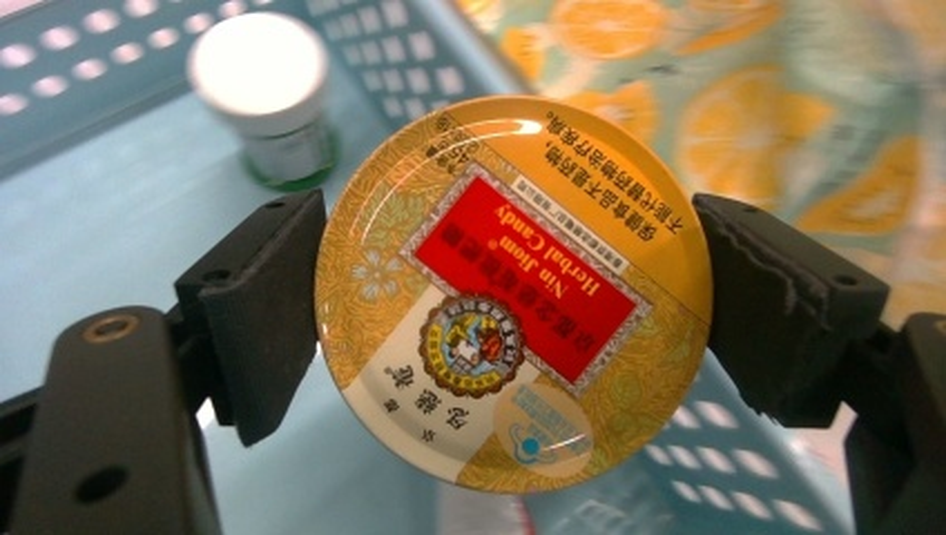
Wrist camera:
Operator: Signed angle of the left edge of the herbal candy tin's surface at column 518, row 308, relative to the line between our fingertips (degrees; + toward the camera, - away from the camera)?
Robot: 1
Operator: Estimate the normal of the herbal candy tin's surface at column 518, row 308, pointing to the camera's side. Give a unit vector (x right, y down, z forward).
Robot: x=0.02, y=-0.02, z=-1.00
